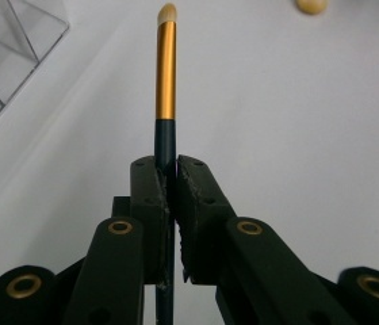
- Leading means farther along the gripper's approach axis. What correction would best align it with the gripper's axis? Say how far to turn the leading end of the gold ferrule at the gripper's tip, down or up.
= turn it 70° down
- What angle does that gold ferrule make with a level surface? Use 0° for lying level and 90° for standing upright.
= 14°
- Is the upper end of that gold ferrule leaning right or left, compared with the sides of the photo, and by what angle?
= 1° right
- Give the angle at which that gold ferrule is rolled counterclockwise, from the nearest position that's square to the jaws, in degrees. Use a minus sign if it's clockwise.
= -2
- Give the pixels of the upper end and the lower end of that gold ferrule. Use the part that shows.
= (167, 22) and (165, 118)
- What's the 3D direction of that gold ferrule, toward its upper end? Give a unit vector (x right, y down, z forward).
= (0.02, -1.00, 0.05)
